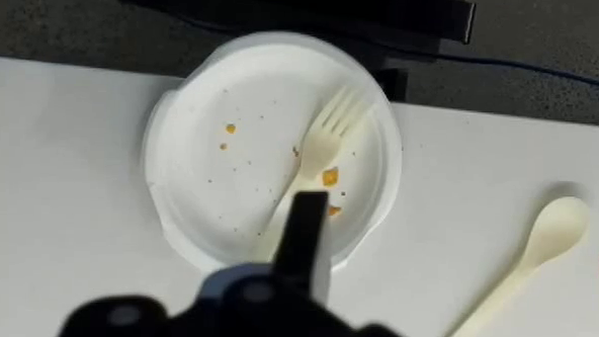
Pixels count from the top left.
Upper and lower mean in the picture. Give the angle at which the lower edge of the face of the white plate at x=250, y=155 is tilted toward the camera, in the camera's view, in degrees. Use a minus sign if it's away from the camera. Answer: -5
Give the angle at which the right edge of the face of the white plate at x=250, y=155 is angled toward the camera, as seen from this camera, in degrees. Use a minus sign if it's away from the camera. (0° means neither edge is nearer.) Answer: -4
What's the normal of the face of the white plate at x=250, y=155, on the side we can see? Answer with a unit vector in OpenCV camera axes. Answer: [0.13, 0.10, -0.99]
